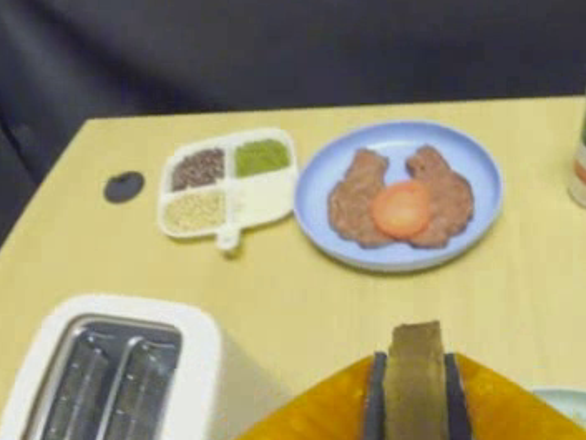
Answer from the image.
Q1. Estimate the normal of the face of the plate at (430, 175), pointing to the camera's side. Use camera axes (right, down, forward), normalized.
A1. (-0.22, -0.61, -0.76)

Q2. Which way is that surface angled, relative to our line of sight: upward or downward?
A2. Up

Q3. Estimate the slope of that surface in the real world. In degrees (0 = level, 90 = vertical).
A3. 4 degrees

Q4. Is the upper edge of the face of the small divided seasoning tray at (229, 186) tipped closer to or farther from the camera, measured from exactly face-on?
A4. Farther

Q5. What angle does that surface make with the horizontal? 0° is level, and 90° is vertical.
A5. 2 degrees

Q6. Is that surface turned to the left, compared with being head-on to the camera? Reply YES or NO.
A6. YES

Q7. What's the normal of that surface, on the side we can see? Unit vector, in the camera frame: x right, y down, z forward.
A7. (-0.21, -0.64, -0.74)

